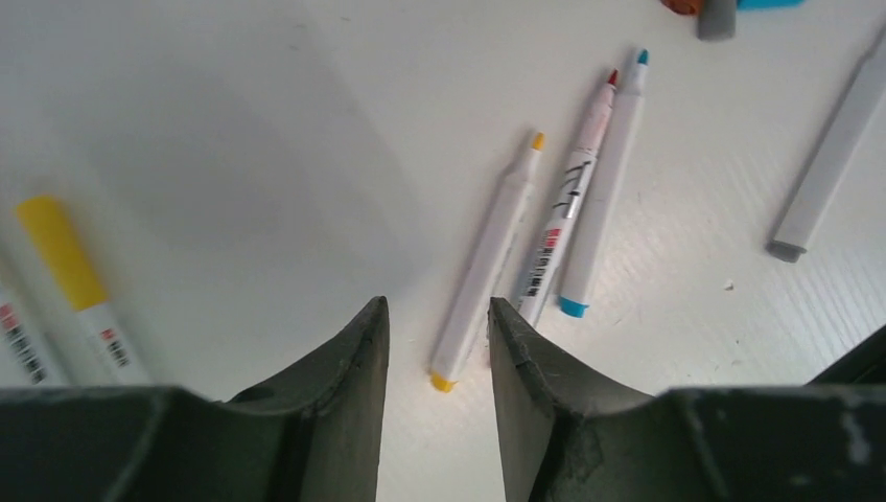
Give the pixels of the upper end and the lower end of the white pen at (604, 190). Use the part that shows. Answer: (645, 50) and (567, 314)
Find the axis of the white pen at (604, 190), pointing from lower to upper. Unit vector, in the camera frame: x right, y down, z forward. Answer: x=0.25, y=-0.96, z=-0.12
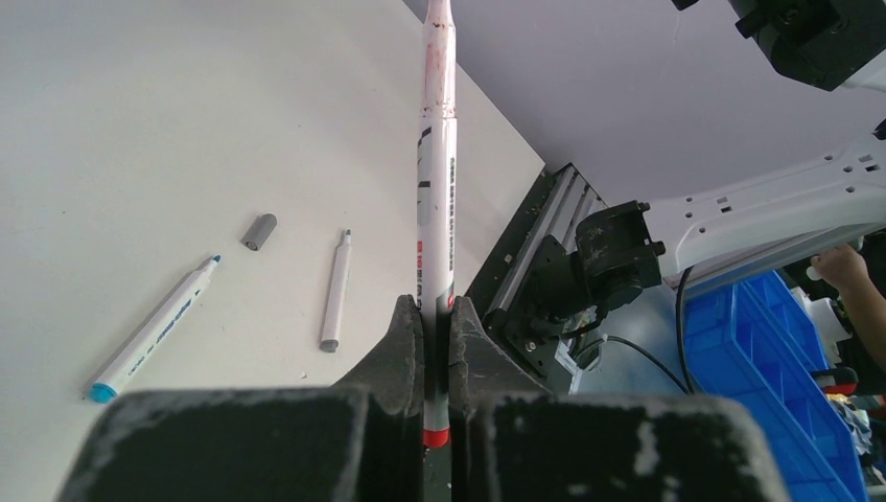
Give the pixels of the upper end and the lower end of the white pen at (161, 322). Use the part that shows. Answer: (219, 256) and (94, 400)
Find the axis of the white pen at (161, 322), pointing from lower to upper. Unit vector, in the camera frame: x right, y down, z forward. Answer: x=0.28, y=-0.70, z=0.66
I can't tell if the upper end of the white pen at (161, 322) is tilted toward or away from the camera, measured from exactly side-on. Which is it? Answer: Away from the camera
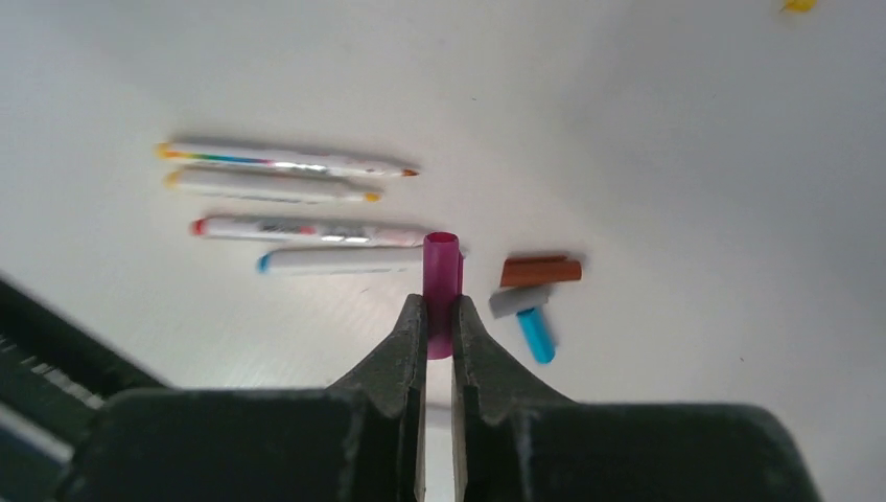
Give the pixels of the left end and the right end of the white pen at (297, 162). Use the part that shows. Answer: (157, 151) and (417, 172)
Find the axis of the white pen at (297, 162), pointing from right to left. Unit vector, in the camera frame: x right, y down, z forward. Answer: x=-1.00, y=-0.09, z=0.04
